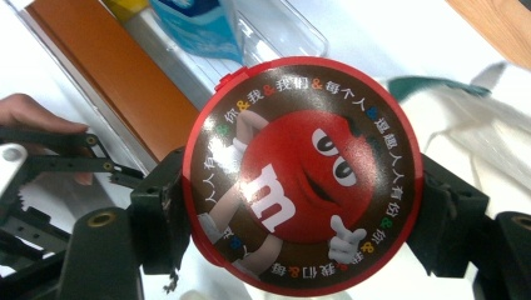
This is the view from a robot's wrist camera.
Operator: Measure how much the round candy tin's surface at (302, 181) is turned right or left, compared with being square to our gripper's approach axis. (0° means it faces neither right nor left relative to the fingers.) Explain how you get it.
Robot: Normal (right, down, forward): [-0.02, 0.05, -1.00]
Fingers: [-0.01, -0.31, 0.95]
Result: Left by 2 degrees.
